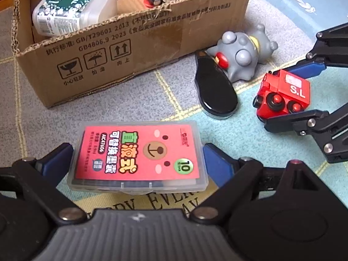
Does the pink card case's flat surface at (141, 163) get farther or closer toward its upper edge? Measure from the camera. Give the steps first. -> Normal (right, down, forward): [0.11, -0.54, -0.84]
Result: Farther.
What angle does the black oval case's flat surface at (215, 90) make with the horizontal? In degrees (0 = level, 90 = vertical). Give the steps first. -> Normal (right, down, forward): [0.11, -0.47, -0.88]
Up: [0.14, -0.44, -0.89]
Result: 2 deg.
